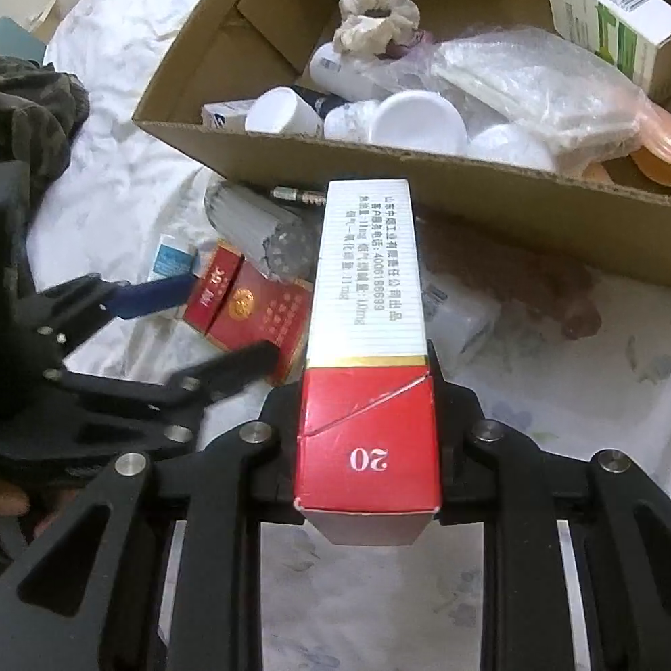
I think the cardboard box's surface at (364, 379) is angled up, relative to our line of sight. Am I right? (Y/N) Y
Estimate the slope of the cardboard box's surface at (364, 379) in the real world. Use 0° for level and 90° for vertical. 30°
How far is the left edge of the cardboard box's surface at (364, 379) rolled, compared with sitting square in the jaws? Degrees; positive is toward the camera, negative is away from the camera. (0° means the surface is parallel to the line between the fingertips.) -4
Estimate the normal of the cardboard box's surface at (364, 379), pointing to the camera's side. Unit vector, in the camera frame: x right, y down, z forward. (-0.14, -0.56, -0.82)
